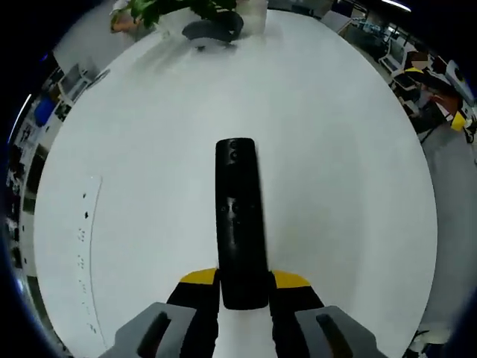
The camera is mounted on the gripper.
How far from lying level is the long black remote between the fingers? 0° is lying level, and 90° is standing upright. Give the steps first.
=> Ends: upper x=235, y=138; lower x=246, y=309
Axis, lower to upper (right, down, forward): x=-0.05, y=-0.93, z=0.36
Up: x=-0.06, y=-0.34, z=-0.94
Result: 1 degree.
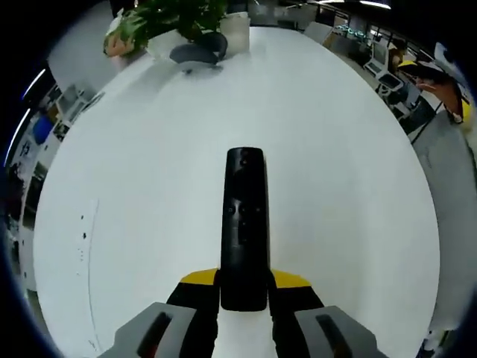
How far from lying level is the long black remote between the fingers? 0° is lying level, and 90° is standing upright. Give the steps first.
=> Ends: upper x=245, y=147; lower x=243, y=311
Axis, lower to upper (right, down, forward): x=0.03, y=-0.88, z=0.48
Up: x=-0.07, y=-0.45, z=-0.89
Result: 2 degrees.
